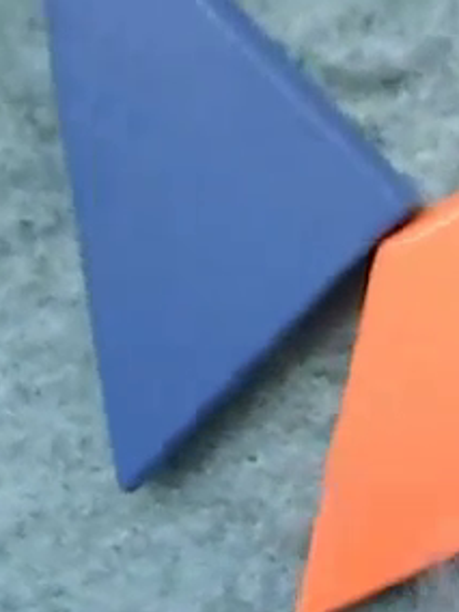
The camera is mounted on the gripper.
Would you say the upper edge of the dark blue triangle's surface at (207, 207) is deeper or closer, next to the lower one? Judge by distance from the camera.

Closer

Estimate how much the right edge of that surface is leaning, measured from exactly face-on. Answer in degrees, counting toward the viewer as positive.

16

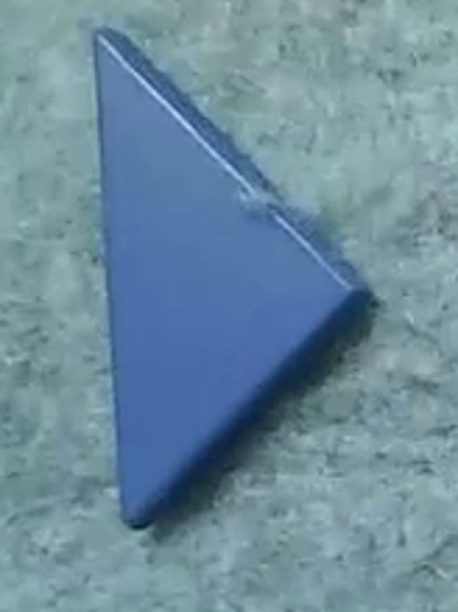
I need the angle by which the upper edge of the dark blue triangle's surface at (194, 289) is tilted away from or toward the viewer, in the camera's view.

4° away

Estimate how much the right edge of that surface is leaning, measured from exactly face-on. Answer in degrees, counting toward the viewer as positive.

23

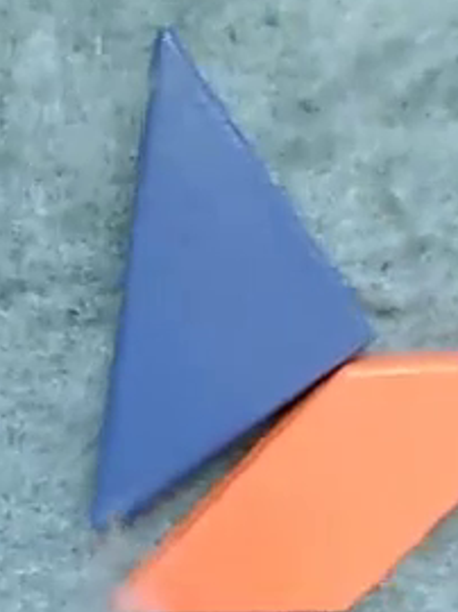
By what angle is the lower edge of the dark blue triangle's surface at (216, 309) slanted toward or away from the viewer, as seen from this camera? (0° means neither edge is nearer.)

7° away

